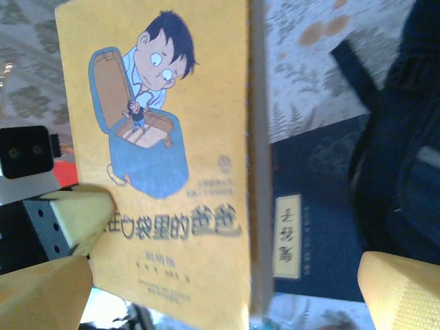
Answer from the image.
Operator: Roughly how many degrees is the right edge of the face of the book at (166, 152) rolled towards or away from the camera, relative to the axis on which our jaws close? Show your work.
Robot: Normal (right, down, forward): x=-0.48, y=0.13, z=-0.87
Line between the fingertips: x=1.00, y=-0.02, z=-0.01
Result: 28° towards the camera
